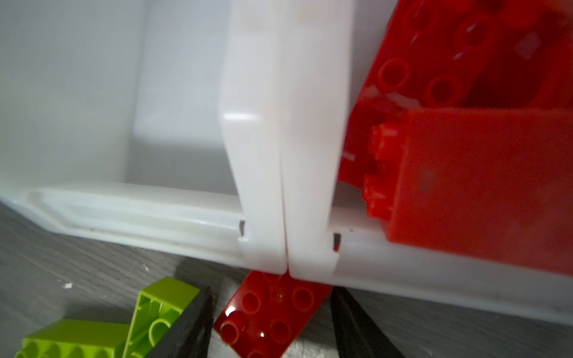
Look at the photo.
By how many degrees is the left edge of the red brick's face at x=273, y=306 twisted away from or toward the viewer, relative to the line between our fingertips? 9° away
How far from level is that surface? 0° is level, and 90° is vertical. 2°
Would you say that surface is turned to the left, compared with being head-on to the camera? yes
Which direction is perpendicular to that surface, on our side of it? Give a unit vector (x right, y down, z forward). x=-0.10, y=-0.04, z=-0.99
